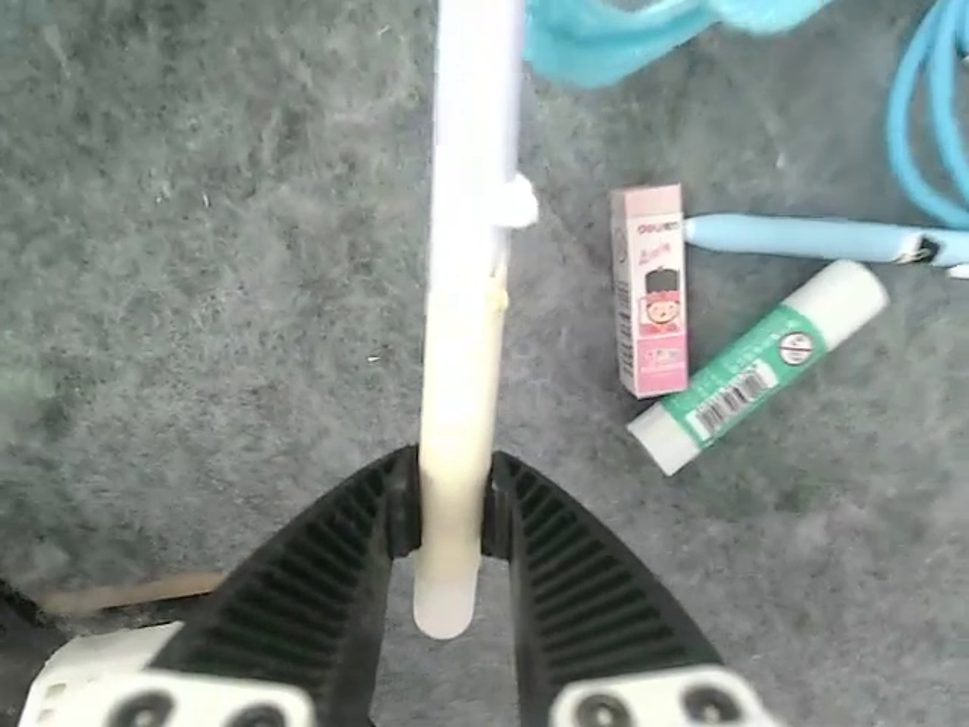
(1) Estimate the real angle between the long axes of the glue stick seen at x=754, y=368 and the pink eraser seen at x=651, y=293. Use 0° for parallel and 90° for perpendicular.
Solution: 57°
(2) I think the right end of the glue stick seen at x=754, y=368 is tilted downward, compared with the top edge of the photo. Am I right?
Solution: nope
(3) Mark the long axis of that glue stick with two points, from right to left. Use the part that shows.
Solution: x=870, y=272 and x=649, y=454
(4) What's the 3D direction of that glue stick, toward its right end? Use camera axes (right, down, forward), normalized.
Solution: x=0.78, y=-0.63, z=0.01
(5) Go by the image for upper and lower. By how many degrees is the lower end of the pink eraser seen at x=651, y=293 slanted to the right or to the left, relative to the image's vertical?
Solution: 2° right
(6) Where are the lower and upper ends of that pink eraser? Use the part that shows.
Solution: x=654, y=397 and x=648, y=186
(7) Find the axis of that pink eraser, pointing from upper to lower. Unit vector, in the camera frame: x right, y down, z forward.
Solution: x=0.08, y=0.98, z=0.20
